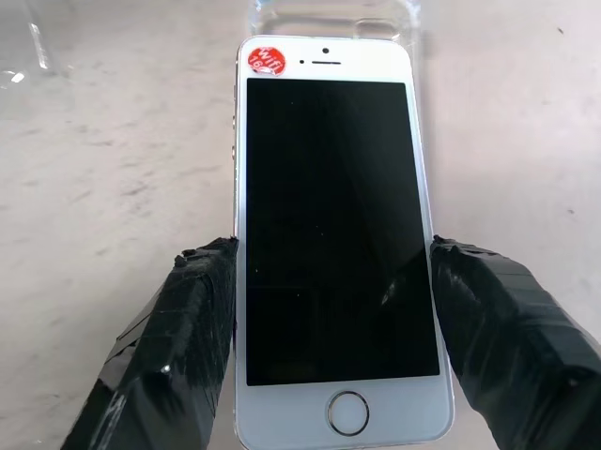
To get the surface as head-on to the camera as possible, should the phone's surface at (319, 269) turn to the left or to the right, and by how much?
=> turn it 6 degrees to the left
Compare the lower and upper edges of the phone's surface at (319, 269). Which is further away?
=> the upper edge
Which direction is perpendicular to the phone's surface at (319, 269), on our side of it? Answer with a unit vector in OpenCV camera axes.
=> x=0.04, y=-0.29, z=-0.96
